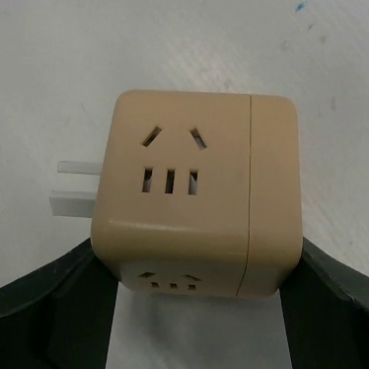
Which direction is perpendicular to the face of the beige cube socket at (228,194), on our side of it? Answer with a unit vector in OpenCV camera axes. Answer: x=-0.03, y=-0.38, z=-0.93
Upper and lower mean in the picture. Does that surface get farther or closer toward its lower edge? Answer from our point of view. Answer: Closer.
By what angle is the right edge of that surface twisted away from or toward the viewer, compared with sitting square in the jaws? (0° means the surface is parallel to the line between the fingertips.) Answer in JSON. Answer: {"direction": "away", "degrees": 1}
